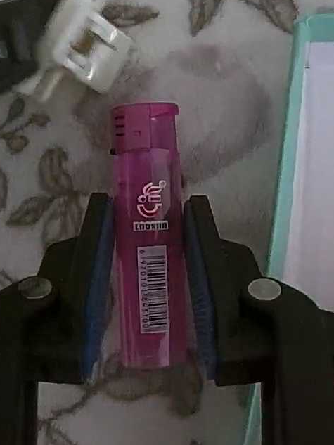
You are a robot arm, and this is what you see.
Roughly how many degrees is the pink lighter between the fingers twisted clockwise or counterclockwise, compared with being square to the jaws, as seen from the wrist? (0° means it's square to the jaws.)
counterclockwise by 4 degrees

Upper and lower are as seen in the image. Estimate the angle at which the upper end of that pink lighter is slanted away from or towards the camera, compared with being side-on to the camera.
towards by 1 degree

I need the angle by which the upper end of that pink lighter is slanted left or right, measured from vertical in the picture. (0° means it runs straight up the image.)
left by 3 degrees

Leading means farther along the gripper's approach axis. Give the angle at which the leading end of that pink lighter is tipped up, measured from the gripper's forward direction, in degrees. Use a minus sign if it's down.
57

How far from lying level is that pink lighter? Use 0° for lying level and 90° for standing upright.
3 degrees

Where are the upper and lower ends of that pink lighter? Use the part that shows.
column 142, row 103 and column 157, row 367

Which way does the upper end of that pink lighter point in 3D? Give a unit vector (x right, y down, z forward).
x=-0.06, y=-1.00, z=0.01

